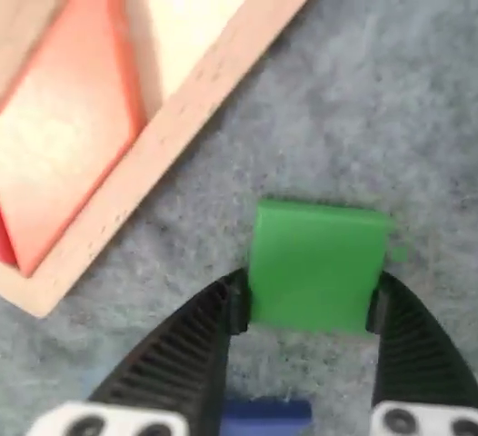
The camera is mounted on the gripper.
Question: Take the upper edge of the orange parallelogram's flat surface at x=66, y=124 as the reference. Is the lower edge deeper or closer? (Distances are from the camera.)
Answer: Deeper

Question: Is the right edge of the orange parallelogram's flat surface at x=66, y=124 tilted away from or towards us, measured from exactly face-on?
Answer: Towards

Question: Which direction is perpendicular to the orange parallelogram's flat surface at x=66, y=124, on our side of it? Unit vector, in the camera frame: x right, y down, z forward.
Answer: [-0.07, 0.36, -0.93]

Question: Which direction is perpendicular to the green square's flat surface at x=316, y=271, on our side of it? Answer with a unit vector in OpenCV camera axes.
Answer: [-0.10, 0.39, -0.92]

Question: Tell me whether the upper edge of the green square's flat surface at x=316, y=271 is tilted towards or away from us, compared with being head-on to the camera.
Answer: Towards

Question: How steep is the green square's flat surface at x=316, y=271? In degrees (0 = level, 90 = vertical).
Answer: 2 degrees

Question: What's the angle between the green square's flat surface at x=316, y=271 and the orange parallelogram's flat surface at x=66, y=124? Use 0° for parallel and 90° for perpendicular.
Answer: 3 degrees

